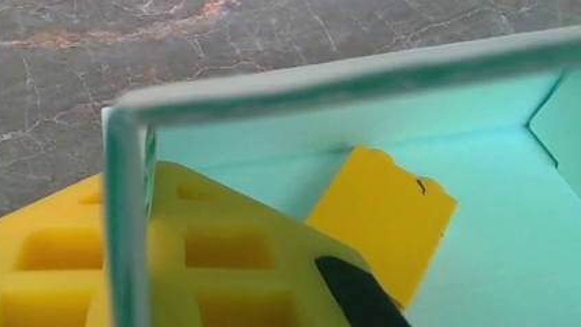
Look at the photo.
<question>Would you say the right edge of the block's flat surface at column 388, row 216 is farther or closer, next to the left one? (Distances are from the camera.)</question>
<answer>Farther</answer>
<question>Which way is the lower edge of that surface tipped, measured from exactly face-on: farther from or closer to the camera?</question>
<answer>Closer to the camera</answer>
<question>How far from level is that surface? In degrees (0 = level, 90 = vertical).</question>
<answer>13 deg</answer>
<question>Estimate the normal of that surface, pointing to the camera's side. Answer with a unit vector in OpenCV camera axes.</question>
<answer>x=0.20, y=-0.31, z=-0.93</answer>
